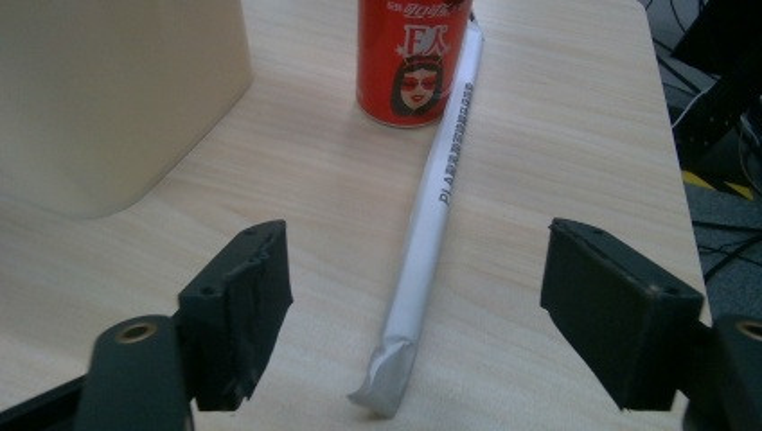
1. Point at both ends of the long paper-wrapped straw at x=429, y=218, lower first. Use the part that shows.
x=379, y=415 and x=479, y=16
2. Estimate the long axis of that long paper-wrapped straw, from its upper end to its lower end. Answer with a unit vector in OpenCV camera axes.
(-0.27, 0.76, -0.59)
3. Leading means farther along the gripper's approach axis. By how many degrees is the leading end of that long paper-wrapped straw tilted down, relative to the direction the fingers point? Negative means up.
-34
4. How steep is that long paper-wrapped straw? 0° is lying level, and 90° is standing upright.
2 degrees
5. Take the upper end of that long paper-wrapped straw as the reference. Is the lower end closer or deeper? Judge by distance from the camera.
closer
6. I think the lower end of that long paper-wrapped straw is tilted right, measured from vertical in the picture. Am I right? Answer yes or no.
no
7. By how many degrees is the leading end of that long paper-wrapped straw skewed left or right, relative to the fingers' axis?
right by 18 degrees
